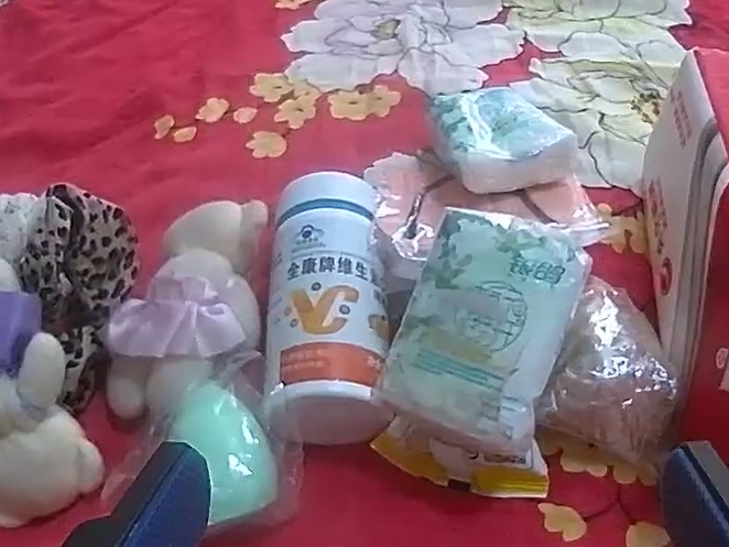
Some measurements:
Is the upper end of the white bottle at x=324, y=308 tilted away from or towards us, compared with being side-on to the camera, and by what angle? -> 34° away.
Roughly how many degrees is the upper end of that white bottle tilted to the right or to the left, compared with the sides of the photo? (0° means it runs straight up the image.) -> 0°.
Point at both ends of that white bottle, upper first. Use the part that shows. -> x=325, y=172 and x=326, y=445
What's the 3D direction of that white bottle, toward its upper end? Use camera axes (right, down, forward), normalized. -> x=-0.03, y=-0.81, z=0.58
